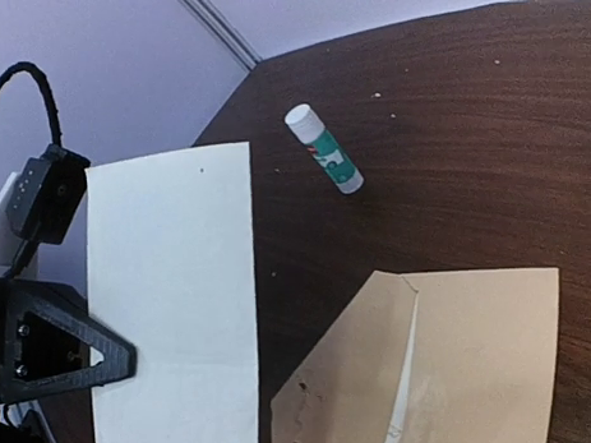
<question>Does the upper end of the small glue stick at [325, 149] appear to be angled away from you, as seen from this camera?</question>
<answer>no</answer>
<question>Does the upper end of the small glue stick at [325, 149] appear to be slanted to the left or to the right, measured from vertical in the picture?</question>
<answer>to the left</answer>
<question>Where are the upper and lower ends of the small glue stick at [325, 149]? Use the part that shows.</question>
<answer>[293, 109] and [356, 190]</answer>
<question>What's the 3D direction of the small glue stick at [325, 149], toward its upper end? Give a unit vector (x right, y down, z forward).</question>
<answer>x=-0.56, y=-0.61, z=-0.56</answer>
